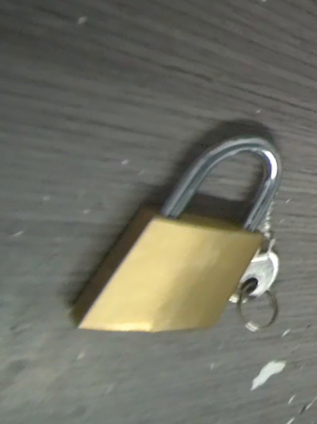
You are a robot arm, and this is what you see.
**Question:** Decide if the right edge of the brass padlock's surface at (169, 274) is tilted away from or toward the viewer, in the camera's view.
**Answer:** Away from the viewer

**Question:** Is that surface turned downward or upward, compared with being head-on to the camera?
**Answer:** Downward

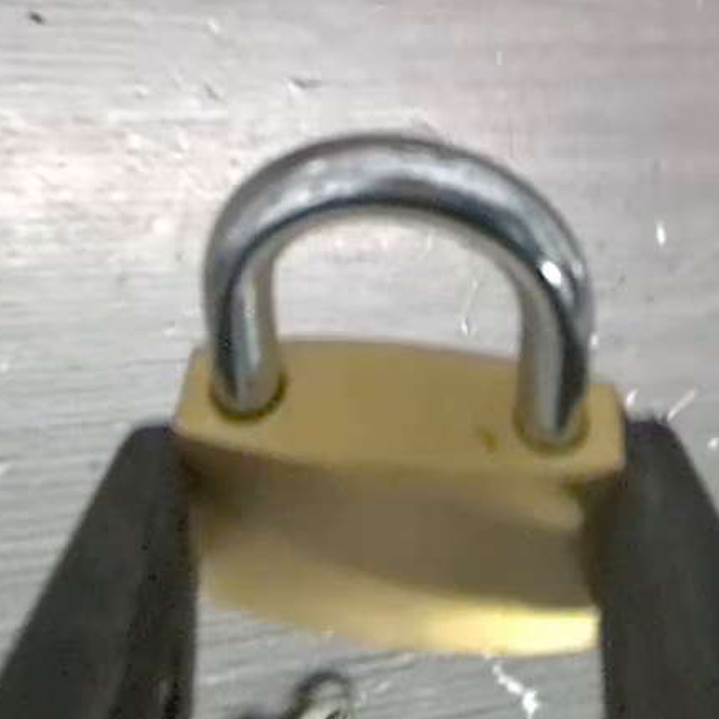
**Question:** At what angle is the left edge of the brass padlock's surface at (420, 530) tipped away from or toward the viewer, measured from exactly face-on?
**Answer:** Away from the viewer by 3 degrees

